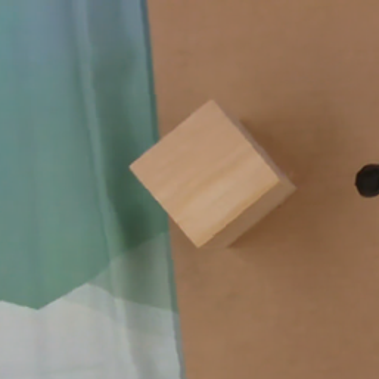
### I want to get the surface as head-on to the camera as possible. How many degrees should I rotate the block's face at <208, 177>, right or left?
turn it right by 15 deg

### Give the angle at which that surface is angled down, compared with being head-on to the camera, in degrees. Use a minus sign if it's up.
-6

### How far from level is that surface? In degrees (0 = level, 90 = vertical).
1 deg

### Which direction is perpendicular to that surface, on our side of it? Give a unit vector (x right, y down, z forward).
[-0.28, -0.08, -0.96]

